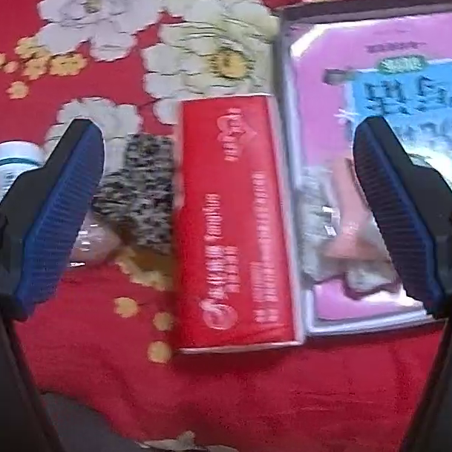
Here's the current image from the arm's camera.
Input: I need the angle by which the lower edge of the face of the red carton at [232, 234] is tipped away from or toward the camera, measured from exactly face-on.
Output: 12 degrees toward the camera
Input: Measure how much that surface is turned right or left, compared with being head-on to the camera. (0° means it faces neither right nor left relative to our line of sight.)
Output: 4 degrees left
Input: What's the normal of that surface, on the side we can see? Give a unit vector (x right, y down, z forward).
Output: (-0.07, -0.23, -0.97)
